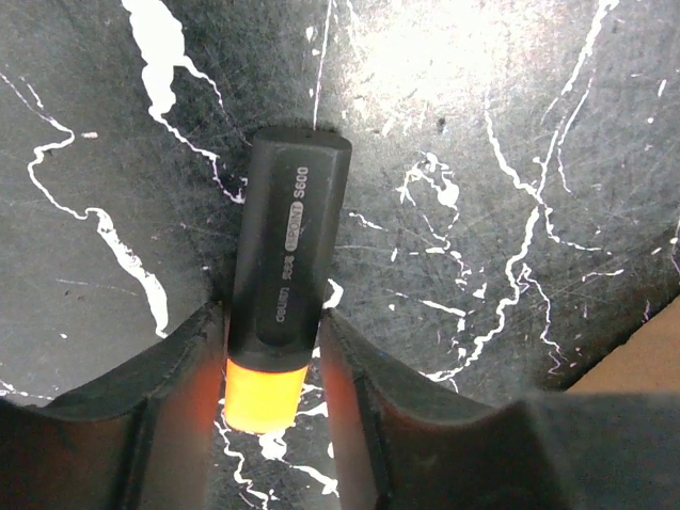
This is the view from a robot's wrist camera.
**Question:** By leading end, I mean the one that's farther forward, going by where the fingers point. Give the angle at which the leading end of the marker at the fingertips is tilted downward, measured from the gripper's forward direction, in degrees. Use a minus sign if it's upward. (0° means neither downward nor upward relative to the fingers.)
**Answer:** -71

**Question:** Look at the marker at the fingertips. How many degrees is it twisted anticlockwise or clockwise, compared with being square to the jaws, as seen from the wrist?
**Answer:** Clockwise by 8°.

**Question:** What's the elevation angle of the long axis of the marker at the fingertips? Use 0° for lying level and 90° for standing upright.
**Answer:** 5°.

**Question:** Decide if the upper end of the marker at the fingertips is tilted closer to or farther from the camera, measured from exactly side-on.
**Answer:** Closer to the camera.

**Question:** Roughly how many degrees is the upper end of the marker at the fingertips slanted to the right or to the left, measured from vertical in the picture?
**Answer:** To the right by 9°.

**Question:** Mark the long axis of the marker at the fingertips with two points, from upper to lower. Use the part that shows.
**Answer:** (306,129) and (257,433)

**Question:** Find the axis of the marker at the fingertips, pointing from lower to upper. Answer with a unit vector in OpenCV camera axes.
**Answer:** [0.19, -0.85, -0.48]

